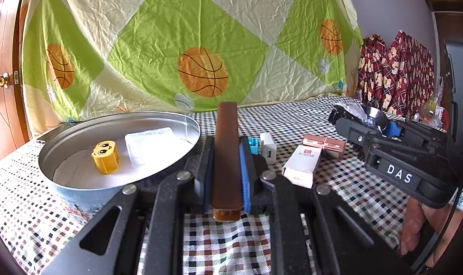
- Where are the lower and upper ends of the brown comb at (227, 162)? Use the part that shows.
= (226, 221) and (227, 101)
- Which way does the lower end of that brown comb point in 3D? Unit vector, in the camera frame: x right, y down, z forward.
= x=0.01, y=0.77, z=-0.63
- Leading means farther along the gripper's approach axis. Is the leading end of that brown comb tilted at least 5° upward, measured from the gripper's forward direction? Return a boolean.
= true
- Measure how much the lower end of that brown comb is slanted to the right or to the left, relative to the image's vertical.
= 0°
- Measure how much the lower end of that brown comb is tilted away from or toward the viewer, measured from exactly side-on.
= 36° toward
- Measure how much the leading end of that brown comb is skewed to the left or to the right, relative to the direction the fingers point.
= 1° right
